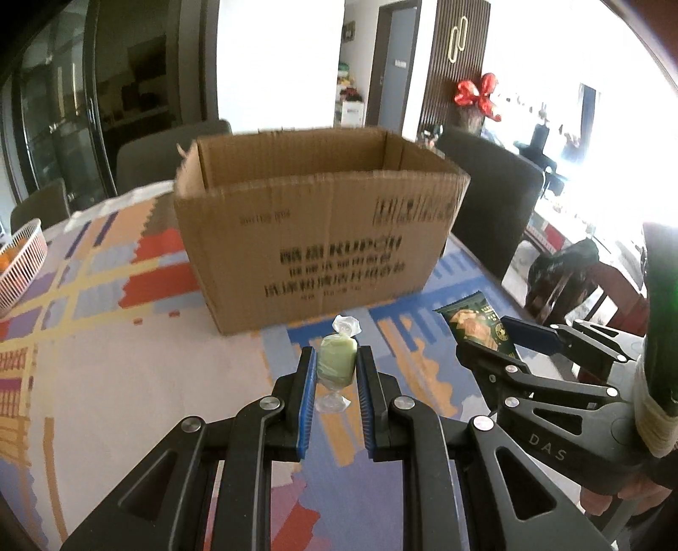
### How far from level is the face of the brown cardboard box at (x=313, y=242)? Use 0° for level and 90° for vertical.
88°

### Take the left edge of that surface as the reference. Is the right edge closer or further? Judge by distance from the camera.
further

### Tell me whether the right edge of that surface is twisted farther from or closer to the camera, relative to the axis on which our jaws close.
farther

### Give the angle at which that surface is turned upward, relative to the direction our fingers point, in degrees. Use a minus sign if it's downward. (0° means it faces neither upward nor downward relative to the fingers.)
-35

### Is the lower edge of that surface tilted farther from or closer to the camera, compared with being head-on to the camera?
farther

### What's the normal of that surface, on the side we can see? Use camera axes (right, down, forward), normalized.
[0.33, 0.70, -0.64]

